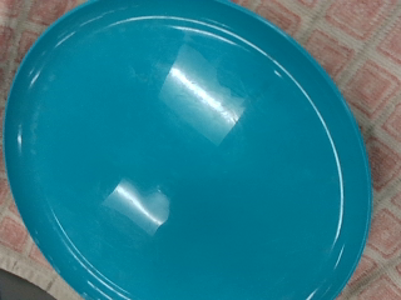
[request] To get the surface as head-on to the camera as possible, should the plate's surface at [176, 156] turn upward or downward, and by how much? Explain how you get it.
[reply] Normal (right, down, forward): x=-0.32, y=0.31, z=-0.89
Result: turn it 21 degrees up
